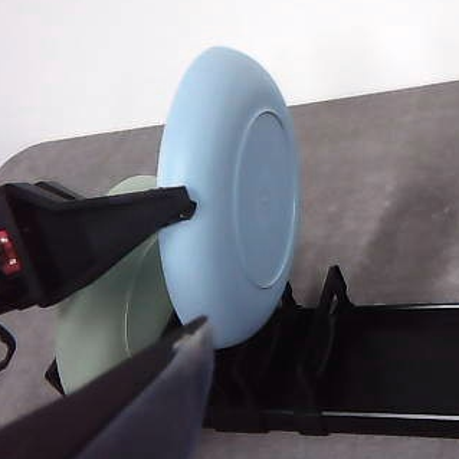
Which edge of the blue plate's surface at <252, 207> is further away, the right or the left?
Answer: the right edge
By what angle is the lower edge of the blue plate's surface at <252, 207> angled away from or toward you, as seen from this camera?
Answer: 4° away from me
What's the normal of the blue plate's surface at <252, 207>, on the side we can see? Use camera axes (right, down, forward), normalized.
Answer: x=0.87, y=0.04, z=-0.49
